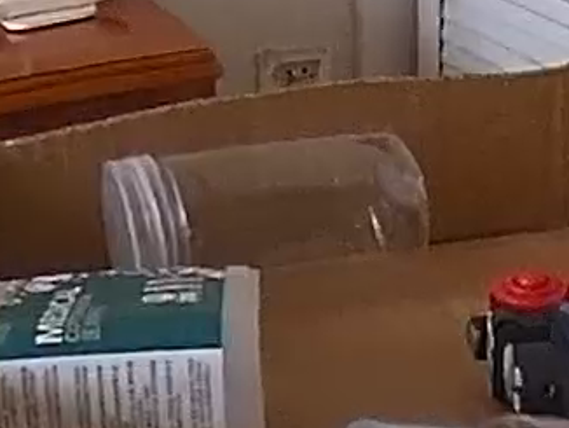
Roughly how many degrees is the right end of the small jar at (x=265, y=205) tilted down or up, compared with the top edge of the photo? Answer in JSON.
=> {"direction": "up", "degrees": 7}
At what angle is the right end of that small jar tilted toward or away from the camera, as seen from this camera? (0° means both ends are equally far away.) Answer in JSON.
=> {"direction": "away", "degrees": 17}
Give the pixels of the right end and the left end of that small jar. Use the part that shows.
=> (x=426, y=189) and (x=104, y=228)
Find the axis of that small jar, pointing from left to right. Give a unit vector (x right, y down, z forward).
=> (0.95, -0.12, 0.30)
